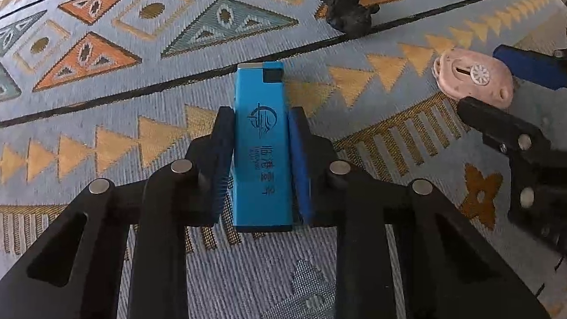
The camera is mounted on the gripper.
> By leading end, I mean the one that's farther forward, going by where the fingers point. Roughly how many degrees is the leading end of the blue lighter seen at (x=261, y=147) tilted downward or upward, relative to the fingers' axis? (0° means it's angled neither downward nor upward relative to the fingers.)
Upward by 31 degrees.
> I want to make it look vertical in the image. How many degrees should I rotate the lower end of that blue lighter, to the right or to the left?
Turn it to the left by 2 degrees.
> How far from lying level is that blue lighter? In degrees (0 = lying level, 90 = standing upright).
4 degrees.
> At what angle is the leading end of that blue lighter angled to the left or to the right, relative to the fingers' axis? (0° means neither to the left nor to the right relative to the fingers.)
To the left by 1 degree.
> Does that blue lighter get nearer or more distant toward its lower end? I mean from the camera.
Nearer.
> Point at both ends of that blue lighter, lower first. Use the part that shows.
(x=264, y=231) and (x=258, y=62)
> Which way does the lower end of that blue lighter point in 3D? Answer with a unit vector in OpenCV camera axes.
(0.07, 0.94, -0.33)
